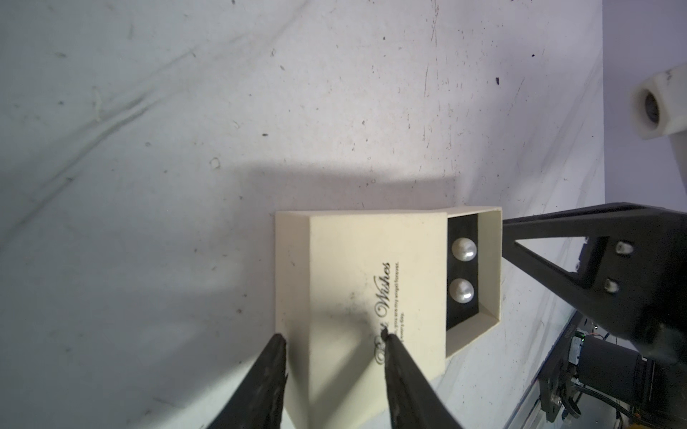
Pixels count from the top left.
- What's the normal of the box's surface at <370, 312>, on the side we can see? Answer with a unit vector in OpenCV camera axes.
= x=0.54, y=0.02, z=-0.84
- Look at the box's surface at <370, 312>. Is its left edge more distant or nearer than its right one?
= nearer
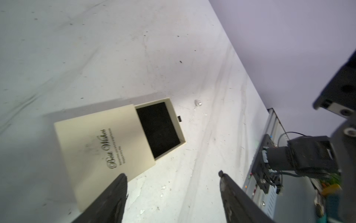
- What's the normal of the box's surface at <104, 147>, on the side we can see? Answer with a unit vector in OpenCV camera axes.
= x=0.56, y=-0.32, z=-0.77
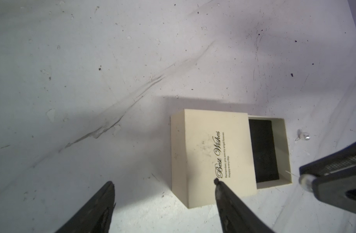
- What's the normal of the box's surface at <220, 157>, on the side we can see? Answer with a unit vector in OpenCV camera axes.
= x=0.39, y=-0.15, z=-0.91
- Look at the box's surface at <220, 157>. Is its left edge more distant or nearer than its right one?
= nearer
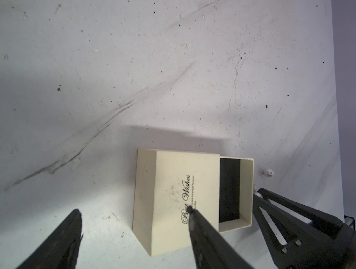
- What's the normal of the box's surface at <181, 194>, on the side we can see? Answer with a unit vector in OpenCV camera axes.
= x=0.64, y=-0.03, z=-0.77
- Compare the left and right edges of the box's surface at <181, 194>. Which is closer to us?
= left
